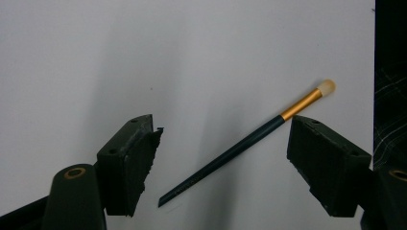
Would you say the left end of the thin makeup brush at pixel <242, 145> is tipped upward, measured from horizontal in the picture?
no
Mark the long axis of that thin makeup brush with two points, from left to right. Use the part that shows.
<157, 204> and <333, 82>
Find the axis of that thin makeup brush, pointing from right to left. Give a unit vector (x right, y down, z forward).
[-0.83, 0.56, -0.03]
